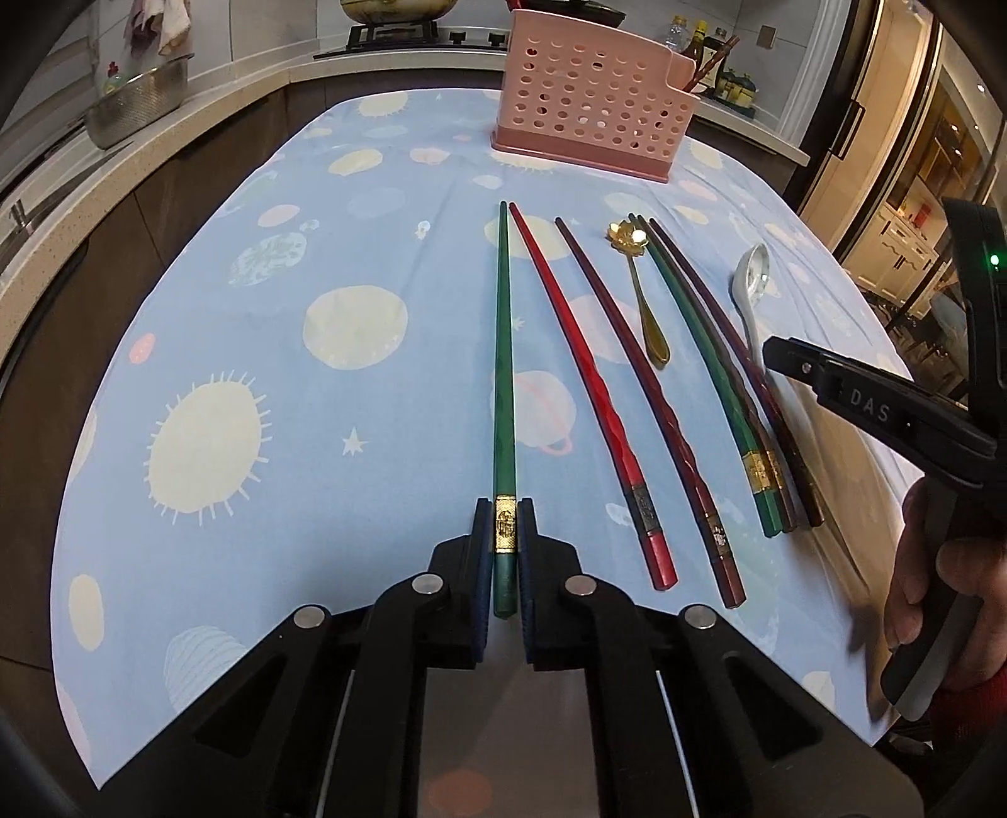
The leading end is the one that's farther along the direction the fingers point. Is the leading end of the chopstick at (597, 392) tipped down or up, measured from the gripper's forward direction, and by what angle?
44 deg up
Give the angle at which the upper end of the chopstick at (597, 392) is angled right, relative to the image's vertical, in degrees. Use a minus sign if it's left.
-22
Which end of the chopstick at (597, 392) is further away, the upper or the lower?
the upper end
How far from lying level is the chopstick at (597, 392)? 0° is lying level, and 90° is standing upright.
0 deg
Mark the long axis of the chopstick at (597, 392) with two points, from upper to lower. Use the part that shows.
(510, 203) and (667, 589)
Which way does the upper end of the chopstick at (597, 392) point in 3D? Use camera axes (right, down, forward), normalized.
(-0.22, -0.84, 0.49)
